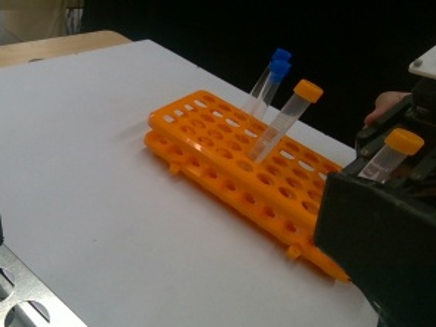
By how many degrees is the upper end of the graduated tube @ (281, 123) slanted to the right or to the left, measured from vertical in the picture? 39 degrees right
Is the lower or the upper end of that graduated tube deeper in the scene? lower
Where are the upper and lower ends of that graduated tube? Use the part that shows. (313, 83) and (252, 160)
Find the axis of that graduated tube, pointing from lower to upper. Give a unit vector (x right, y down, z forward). [0.50, -0.73, -0.47]
